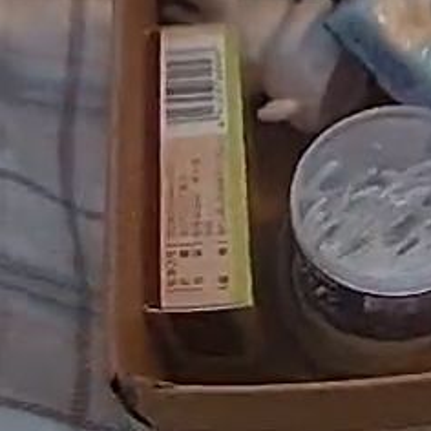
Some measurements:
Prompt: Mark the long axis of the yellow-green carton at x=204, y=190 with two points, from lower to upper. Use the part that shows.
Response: x=208, y=354 and x=200, y=24

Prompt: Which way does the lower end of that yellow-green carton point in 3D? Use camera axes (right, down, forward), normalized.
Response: x=0.02, y=0.92, z=-0.40

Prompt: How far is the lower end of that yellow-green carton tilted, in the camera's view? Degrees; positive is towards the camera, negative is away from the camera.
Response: 26

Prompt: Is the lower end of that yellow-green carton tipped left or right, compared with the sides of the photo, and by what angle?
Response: right by 1 degree

